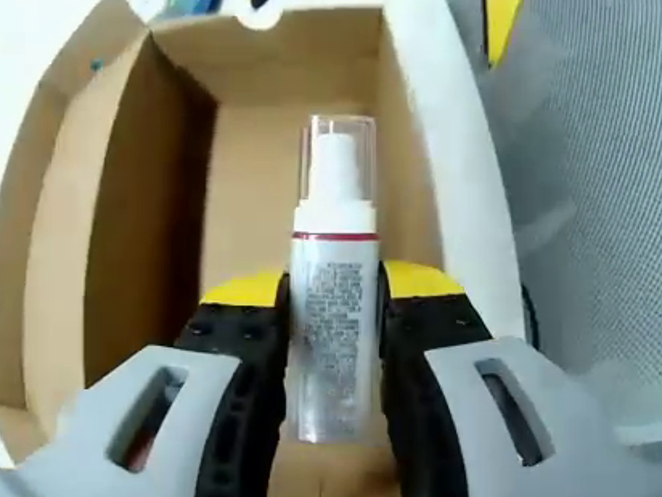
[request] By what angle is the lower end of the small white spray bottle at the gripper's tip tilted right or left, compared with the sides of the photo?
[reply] Left by 2 degrees.
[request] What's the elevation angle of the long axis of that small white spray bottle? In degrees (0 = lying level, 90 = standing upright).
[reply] 4 degrees.
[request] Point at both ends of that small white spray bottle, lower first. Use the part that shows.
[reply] column 328, row 442 and column 339, row 117
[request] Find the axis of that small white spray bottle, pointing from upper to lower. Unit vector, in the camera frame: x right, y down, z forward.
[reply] [-0.03, 1.00, -0.09]
